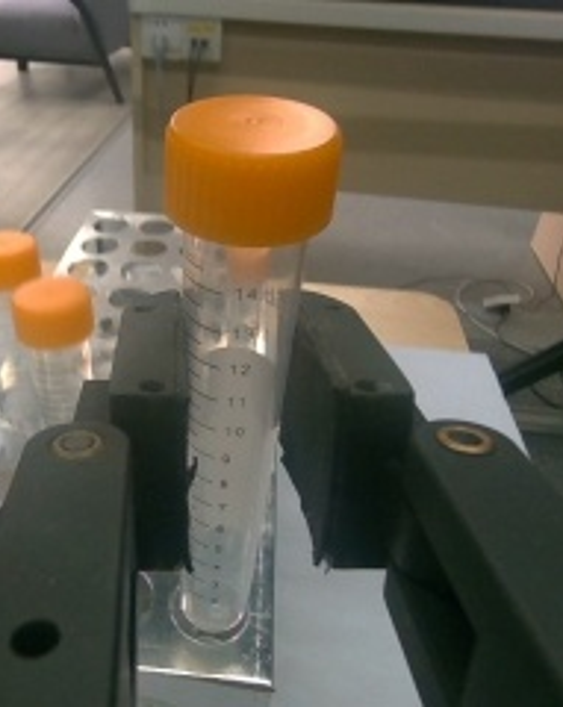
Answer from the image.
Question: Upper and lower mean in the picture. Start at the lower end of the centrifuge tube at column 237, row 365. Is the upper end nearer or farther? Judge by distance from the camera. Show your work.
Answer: Ends: upper column 252, row 97; lower column 221, row 635
Axis, lower to upper (right, down, forward): (0.08, -0.80, -0.60)
Result: nearer

